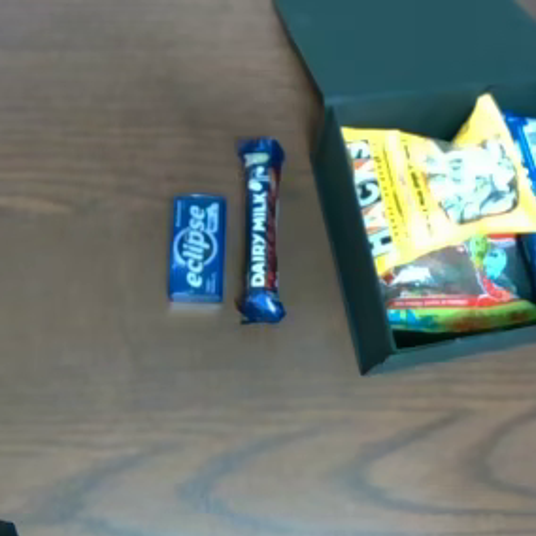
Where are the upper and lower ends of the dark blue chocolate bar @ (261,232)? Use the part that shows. (262,138) and (260,321)
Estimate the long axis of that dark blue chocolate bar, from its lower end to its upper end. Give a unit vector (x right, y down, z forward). x=0.01, y=-0.94, z=0.34
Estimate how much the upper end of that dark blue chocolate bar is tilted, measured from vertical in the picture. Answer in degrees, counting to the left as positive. 0
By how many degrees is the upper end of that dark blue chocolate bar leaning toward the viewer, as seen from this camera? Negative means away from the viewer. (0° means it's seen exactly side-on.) -24
